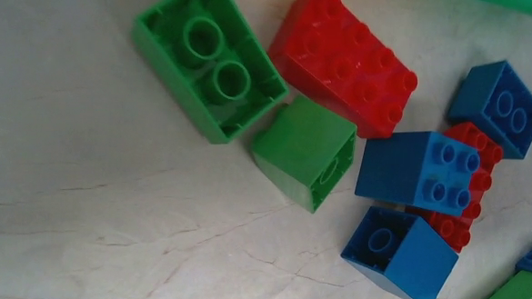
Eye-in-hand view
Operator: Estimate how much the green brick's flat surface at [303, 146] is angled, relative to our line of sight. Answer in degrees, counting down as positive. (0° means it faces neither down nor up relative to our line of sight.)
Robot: -28
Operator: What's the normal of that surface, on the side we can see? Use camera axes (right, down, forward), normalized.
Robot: [-0.21, -0.46, -0.86]
